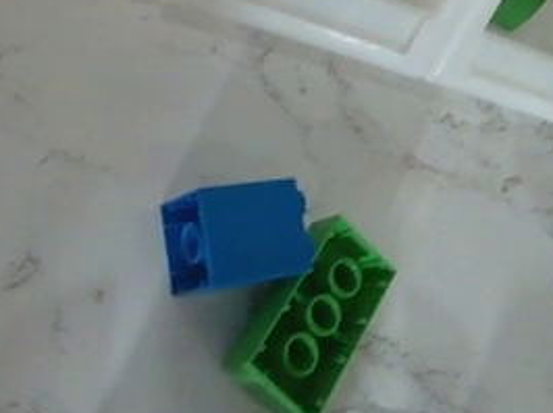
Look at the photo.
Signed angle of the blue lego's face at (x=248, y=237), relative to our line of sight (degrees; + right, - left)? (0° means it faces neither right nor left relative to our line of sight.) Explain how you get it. Normal (right, down, forward): [0.51, -0.16, -0.85]
Result: 29
